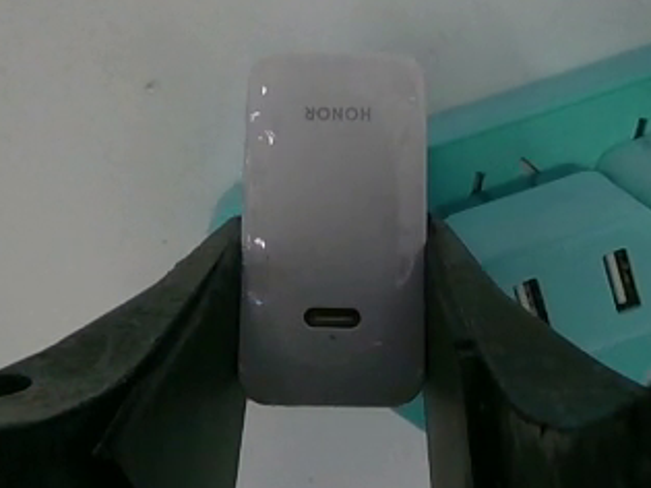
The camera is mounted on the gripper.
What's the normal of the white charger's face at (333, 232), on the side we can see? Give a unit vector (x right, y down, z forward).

[-0.03, -0.02, -1.00]

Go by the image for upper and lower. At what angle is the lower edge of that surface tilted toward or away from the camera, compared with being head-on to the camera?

2° toward

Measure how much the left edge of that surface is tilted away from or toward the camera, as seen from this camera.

1° away

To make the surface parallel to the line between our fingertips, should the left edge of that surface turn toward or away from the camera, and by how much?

turn it 2° away from the camera

